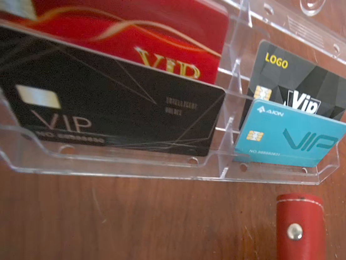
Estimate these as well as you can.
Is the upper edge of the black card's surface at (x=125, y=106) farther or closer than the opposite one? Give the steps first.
Normal (right, down, forward): x=-0.01, y=0.70, z=-0.72
Result: Closer.
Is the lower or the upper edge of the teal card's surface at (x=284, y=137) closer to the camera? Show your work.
Normal (right, down, forward): x=0.00, y=0.71, z=-0.70
Result: Upper.
